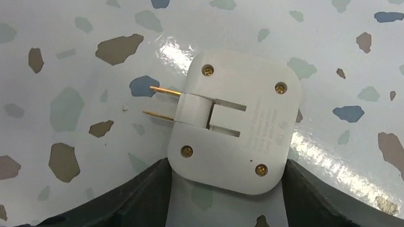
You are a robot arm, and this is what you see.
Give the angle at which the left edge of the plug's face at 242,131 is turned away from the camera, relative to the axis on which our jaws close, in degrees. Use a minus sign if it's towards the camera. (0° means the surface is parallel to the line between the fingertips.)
2

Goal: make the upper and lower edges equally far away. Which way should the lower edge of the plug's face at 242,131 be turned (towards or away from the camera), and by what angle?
Turn it 4 deg away from the camera

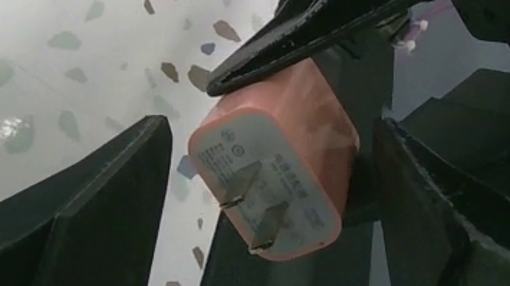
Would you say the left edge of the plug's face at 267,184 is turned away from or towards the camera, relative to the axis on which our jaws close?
Away

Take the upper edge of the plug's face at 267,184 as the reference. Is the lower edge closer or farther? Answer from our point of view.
Farther

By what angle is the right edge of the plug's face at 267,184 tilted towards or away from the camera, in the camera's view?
17 deg towards

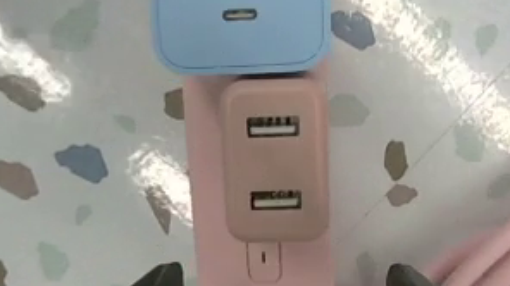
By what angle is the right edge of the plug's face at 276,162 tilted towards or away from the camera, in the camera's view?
3 deg towards

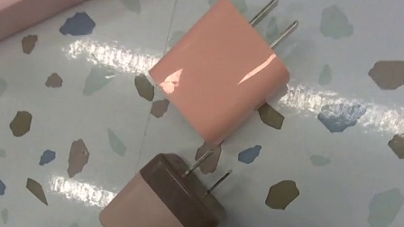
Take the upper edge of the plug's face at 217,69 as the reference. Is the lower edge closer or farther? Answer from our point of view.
Closer

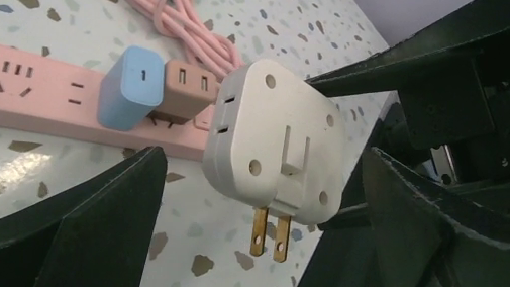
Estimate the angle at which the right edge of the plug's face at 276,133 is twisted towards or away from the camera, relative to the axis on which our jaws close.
46 deg away

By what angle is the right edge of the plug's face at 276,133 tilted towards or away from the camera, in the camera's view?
47 deg away

